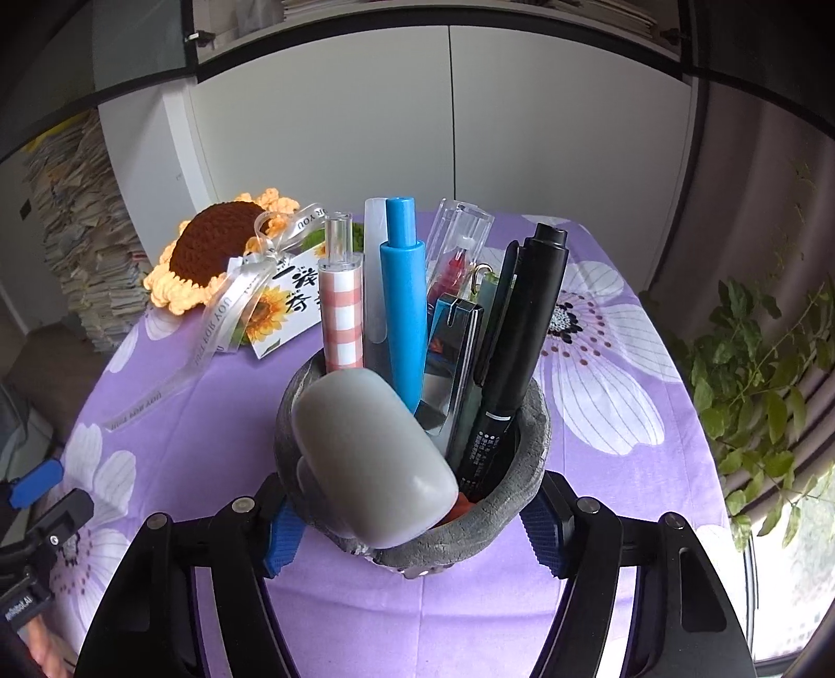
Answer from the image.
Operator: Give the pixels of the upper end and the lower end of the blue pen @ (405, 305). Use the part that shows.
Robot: (399, 197) and (411, 413)
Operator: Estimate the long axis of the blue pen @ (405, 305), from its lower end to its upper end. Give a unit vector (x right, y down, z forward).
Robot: [-0.04, -0.92, -0.38]
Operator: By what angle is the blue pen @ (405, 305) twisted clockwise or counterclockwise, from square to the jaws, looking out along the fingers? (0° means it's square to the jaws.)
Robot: CCW by 3°.
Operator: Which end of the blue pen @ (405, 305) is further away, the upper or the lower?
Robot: Lower.
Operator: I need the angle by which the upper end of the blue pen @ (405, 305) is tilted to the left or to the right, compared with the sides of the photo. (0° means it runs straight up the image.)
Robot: Left by 3°.
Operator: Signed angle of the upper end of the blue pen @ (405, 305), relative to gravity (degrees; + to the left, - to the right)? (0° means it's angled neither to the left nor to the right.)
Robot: -3
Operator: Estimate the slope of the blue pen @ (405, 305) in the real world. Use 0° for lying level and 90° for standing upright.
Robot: 68°.
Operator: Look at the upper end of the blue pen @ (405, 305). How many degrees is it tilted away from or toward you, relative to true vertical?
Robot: Away by 22°.
